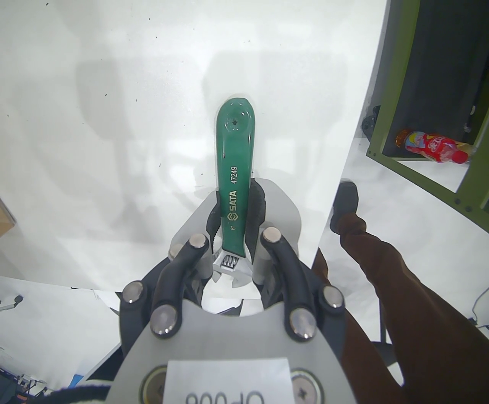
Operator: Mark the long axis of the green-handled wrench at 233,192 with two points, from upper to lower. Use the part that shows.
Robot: 234,97 and 232,286
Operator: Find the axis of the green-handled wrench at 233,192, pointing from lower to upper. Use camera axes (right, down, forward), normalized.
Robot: [0.04, -0.89, -0.45]
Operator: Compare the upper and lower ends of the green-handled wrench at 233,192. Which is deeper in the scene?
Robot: Lower
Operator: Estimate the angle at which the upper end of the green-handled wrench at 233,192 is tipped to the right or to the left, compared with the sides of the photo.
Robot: Right by 1°
